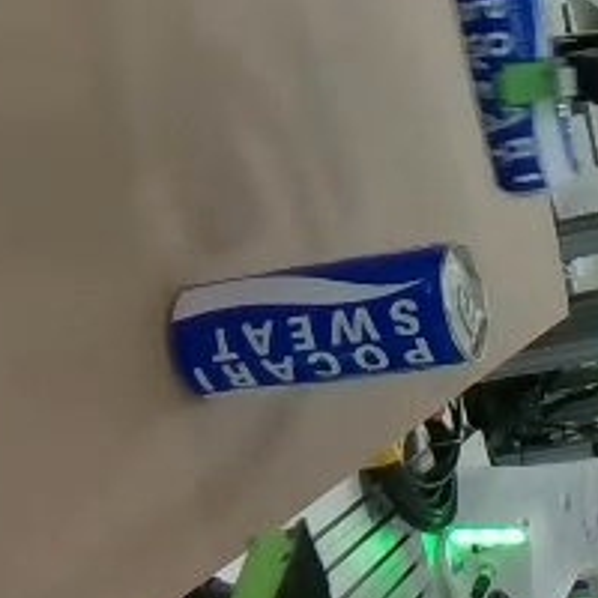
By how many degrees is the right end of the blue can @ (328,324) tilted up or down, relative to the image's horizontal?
Up by 6 degrees
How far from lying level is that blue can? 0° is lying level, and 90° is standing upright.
88 degrees
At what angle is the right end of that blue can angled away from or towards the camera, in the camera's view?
Towards the camera by 26 degrees
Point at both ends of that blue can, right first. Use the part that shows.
(485,305) and (172,340)
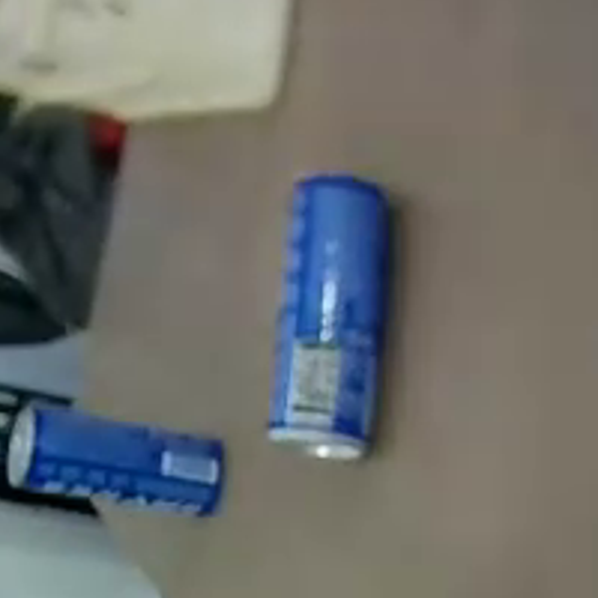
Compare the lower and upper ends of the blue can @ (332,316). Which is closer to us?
The lower end
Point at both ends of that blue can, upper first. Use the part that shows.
(343,176) and (316,455)
